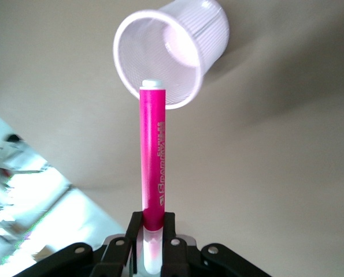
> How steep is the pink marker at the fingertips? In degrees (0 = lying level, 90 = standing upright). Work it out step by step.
Ends: upper (x=152, y=79); lower (x=152, y=273)
Axis, lower to upper (right, down, forward): [0.03, -0.95, -0.32]
Up: [-0.42, 0.62, -0.67]
Result: 22 degrees.
